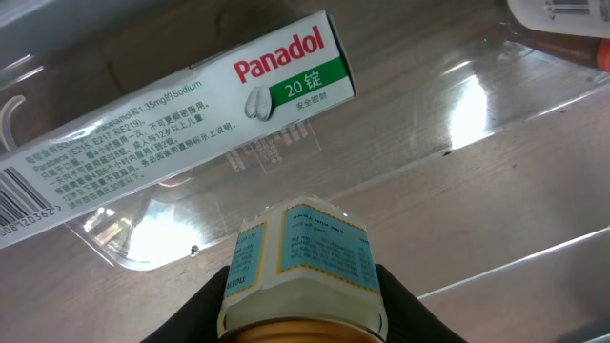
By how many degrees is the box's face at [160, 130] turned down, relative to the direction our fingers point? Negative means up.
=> 4
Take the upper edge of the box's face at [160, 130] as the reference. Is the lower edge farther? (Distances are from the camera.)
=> Yes.
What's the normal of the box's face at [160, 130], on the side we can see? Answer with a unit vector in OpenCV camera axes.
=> [0.11, 0.50, -0.86]
